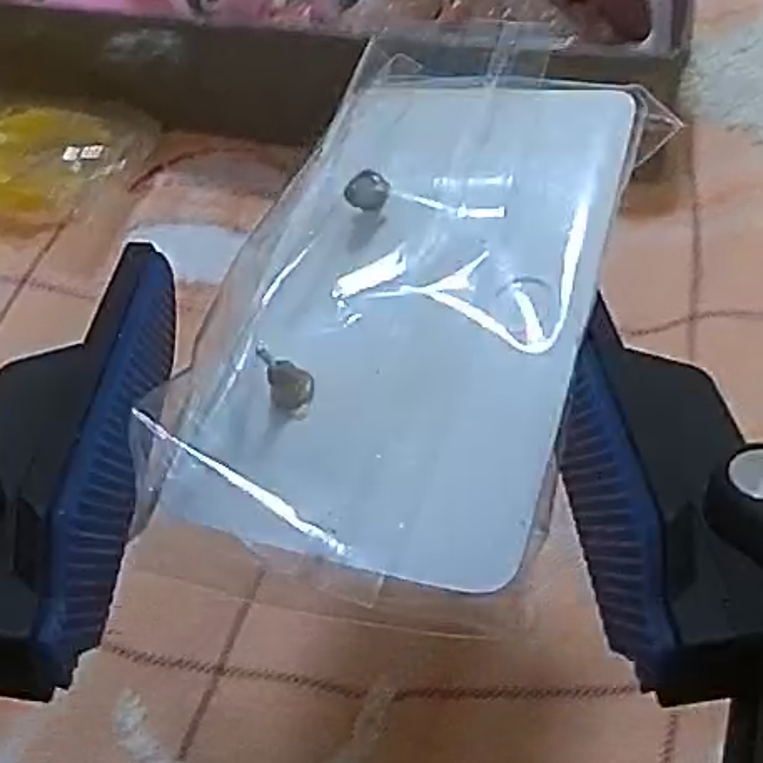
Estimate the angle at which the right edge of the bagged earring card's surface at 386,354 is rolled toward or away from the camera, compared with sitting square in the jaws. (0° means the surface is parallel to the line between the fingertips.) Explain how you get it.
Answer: Normal (right, down, forward): x=-0.20, y=-0.49, z=-0.85
Line between the fingertips: x=1.00, y=0.00, z=0.03
Result: 13° toward
